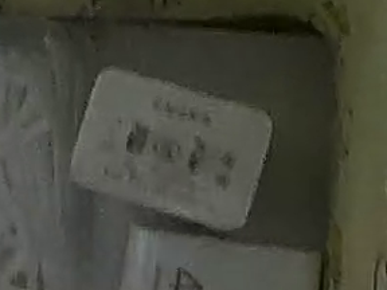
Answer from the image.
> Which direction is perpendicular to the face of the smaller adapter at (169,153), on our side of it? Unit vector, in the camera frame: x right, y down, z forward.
(-0.05, -0.04, -1.00)
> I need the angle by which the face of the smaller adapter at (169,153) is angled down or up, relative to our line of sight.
Up by 2 degrees.
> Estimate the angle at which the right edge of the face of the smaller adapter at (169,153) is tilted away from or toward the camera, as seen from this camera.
Toward by 4 degrees.
